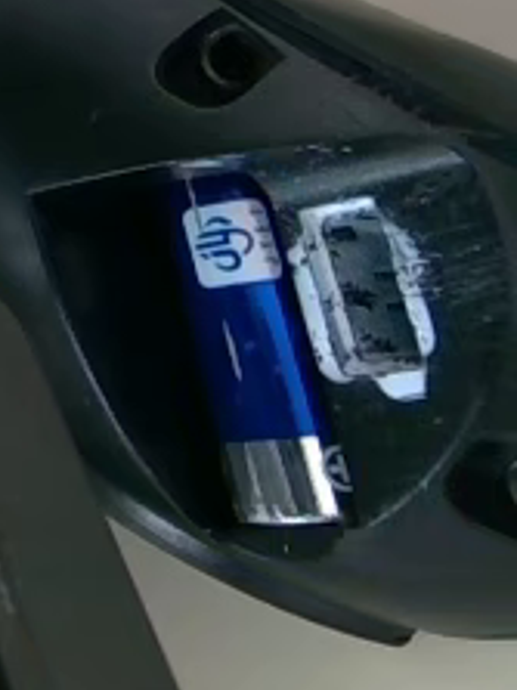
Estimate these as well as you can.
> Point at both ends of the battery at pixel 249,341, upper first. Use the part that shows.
215,171 and 287,524
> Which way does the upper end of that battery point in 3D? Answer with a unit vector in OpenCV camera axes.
[-0.12, -0.99, -0.11]
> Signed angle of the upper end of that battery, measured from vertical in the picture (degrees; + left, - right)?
11
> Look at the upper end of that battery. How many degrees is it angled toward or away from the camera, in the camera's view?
toward by 6 degrees
